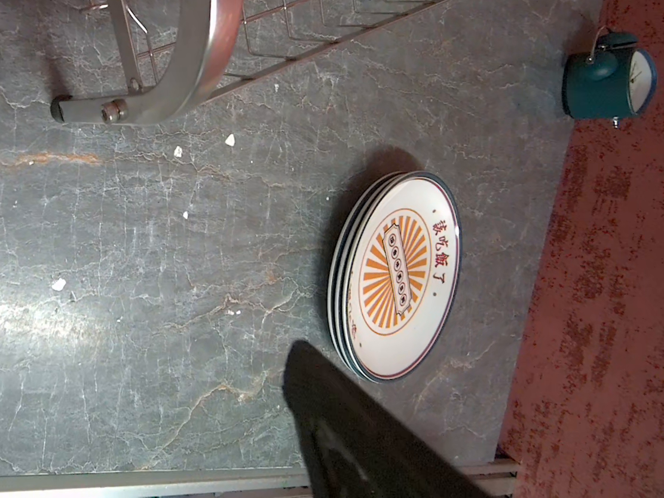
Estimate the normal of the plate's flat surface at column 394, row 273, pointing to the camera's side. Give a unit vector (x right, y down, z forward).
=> (0.81, 0.25, -0.53)
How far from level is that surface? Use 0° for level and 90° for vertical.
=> 1 degree
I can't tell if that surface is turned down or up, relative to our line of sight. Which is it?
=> down
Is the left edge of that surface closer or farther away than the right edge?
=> closer
